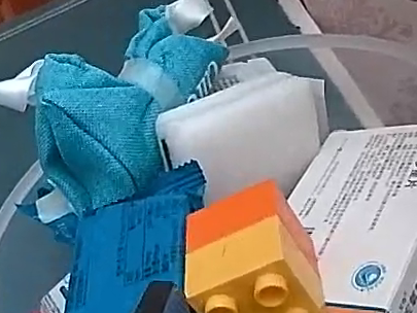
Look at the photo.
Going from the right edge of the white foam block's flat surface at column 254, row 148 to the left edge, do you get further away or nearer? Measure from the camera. nearer
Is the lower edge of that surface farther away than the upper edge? yes
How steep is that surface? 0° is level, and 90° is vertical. 81°
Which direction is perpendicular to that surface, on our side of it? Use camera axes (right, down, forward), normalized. (0.46, 0.23, -0.86)
